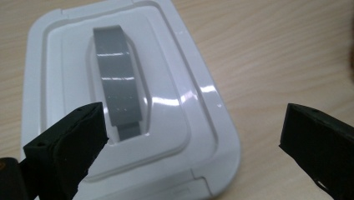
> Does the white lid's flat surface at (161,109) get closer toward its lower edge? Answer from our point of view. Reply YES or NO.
YES
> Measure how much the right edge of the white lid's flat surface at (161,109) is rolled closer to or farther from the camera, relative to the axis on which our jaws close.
Closer by 4°
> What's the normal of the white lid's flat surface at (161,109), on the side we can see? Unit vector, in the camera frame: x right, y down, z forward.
(-0.07, -0.43, -0.90)
